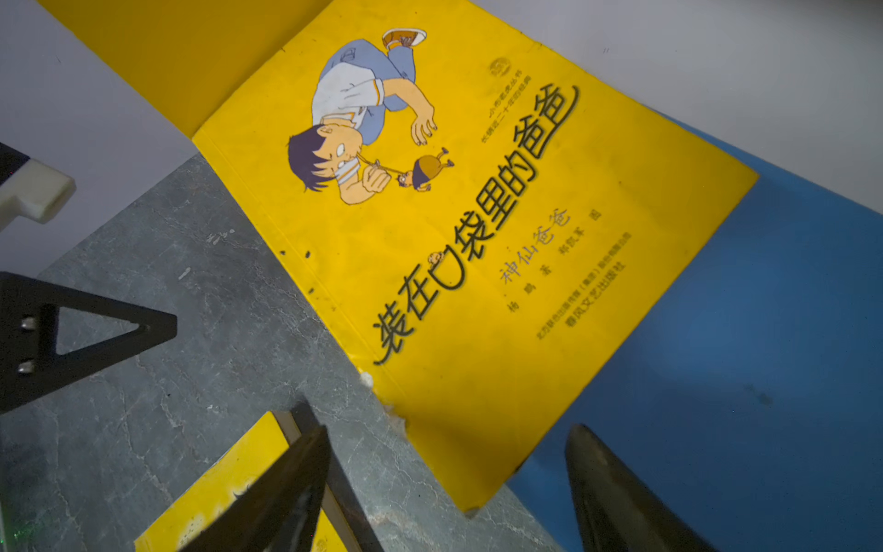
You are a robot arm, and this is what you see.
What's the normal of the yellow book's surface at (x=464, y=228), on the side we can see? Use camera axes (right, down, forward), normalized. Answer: [-0.21, -0.27, -0.94]
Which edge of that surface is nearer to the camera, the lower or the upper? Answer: lower
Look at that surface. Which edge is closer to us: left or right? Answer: right
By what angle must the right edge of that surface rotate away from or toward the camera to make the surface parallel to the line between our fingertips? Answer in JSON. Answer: {"turn": "away", "degrees": 12}
